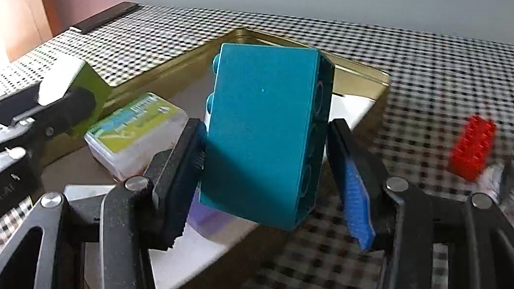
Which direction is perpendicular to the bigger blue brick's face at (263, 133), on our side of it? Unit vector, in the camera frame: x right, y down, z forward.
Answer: [-0.37, 0.11, -0.92]
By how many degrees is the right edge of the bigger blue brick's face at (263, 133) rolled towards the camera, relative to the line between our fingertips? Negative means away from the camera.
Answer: 20
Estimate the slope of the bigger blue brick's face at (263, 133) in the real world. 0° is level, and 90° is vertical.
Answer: 53 degrees
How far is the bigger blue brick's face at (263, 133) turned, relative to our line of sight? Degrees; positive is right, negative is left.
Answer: -21
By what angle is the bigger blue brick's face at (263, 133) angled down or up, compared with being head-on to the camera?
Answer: 5 degrees down
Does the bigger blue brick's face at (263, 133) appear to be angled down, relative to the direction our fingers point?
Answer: no
